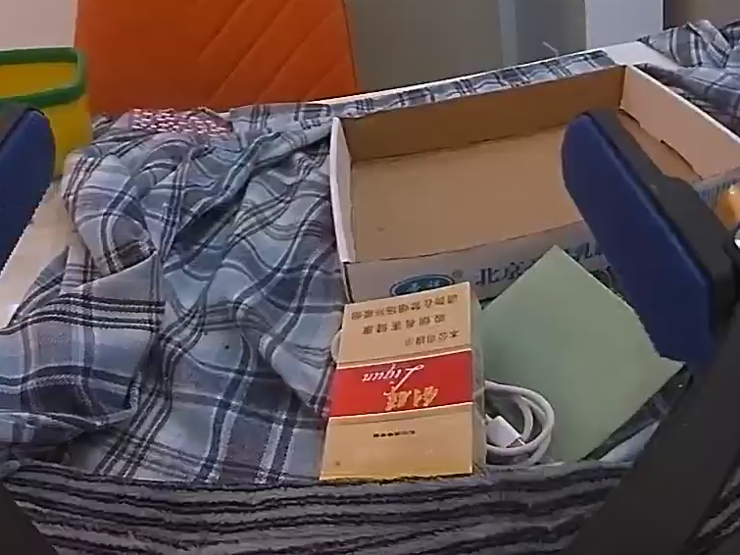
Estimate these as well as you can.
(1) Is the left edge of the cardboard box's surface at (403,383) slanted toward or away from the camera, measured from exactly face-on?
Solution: Away.
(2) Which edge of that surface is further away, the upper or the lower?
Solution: Upper.
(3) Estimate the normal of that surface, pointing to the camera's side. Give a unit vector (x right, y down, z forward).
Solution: (-0.34, -0.57, -0.75)
